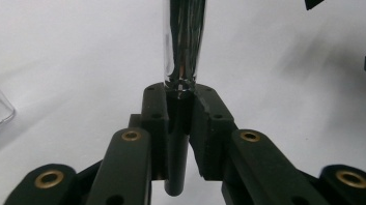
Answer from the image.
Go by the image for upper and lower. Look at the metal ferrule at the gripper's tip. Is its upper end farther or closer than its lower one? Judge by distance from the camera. closer
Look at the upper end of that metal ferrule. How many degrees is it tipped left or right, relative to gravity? left by 11 deg
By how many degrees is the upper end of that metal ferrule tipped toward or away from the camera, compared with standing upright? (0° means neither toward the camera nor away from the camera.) away from the camera by 25 deg
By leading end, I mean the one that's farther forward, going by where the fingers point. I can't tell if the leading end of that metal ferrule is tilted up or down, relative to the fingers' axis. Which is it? down
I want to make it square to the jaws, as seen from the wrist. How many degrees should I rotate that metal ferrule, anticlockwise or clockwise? 0 deg
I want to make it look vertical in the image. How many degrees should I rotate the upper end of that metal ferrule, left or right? turn it left by 2 deg
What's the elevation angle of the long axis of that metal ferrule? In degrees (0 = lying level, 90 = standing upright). 63 deg
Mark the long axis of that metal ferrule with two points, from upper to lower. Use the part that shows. column 183, row 0 and column 179, row 97
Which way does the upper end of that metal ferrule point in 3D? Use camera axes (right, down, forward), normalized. (0.04, -0.89, -0.45)
